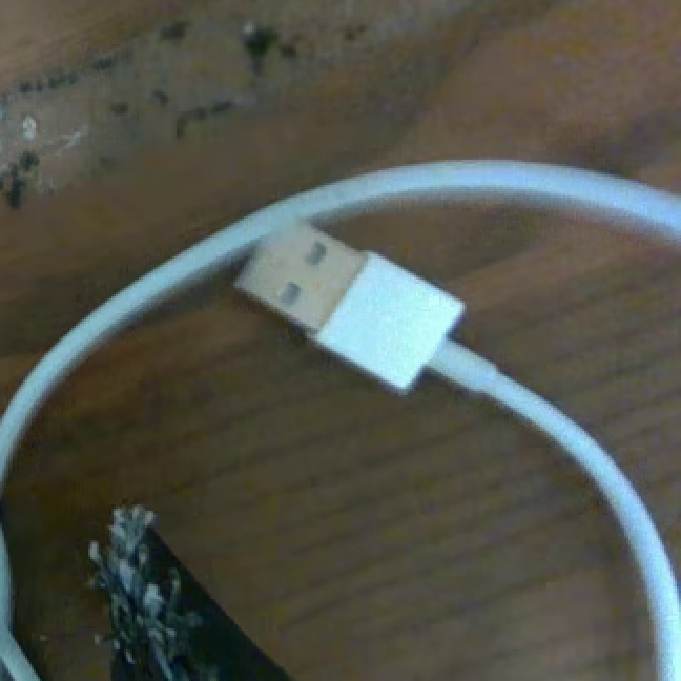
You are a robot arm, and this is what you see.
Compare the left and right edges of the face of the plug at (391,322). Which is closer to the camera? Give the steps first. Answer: Normal (right, down, forward): (0.30, -0.01, -0.95)
Result: The left edge
